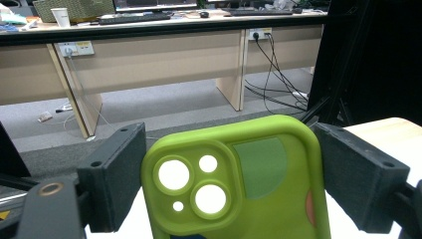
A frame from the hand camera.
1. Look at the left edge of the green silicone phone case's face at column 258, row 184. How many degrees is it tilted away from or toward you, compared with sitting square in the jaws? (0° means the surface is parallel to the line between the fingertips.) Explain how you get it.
Normal (right, down, forward): x=0.01, y=0.08, z=-1.00
Line between the fingertips: x=1.00, y=0.00, z=0.00
Result: 0°.
